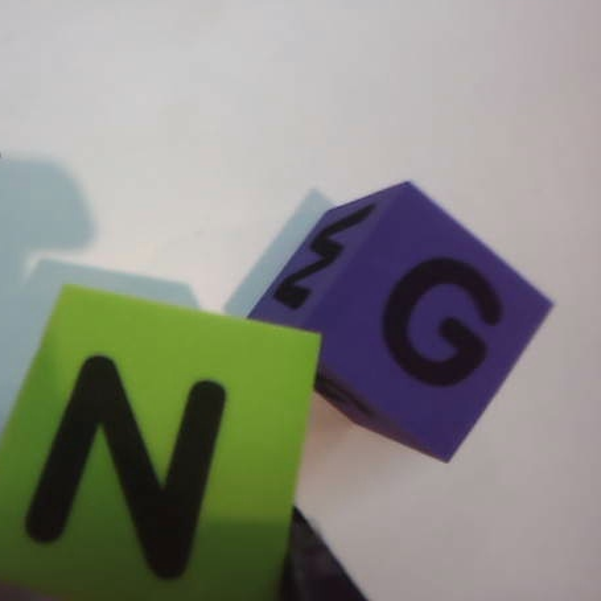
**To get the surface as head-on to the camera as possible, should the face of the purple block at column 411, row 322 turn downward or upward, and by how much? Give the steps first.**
Normal (right, down, forward): x=0.35, y=-0.03, z=-0.94
Result: 0°

